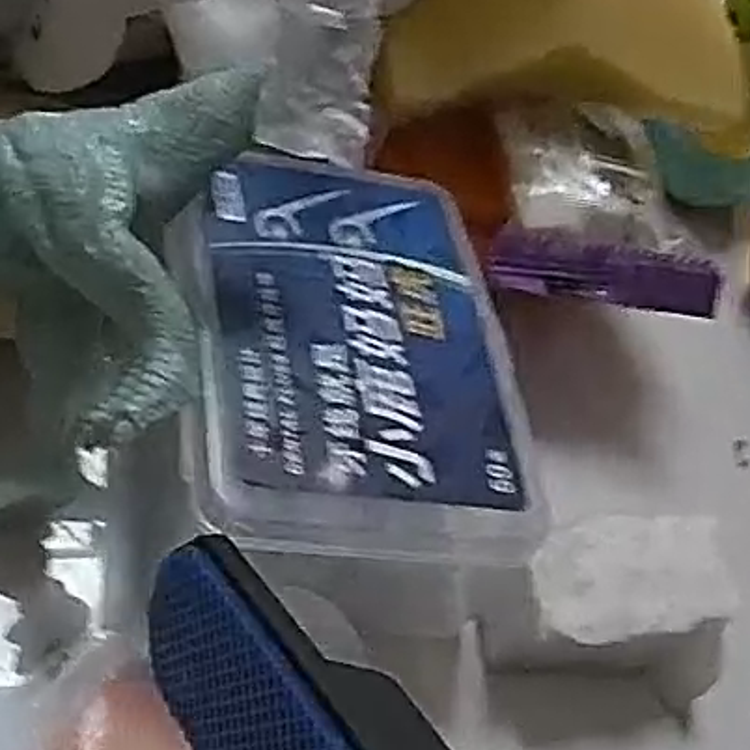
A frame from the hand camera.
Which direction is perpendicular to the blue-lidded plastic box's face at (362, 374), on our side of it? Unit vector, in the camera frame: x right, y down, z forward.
[0.35, -0.60, -0.72]
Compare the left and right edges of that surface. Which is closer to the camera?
The left edge.
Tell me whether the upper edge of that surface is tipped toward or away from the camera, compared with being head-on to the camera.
Away from the camera.
